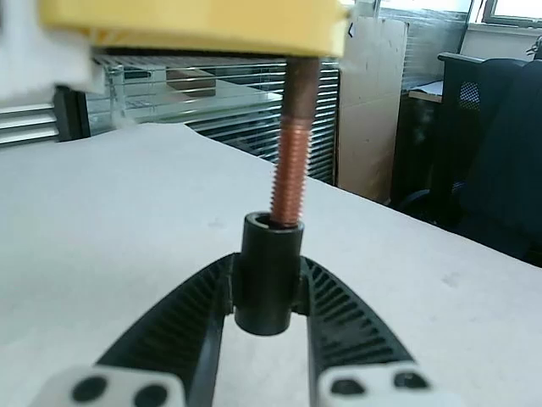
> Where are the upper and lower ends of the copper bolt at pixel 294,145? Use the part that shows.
304,56 and 284,227
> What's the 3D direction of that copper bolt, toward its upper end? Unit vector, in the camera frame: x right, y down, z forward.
x=0.11, y=-0.99, z=-0.11
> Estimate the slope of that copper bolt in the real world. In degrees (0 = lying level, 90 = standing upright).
71 degrees.
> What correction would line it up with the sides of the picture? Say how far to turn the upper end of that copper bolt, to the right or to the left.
Turn it left by 7 degrees.
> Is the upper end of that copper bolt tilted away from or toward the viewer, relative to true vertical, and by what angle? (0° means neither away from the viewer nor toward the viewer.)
Away by 19 degrees.
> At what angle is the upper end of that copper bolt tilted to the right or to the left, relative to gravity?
0 degrees.
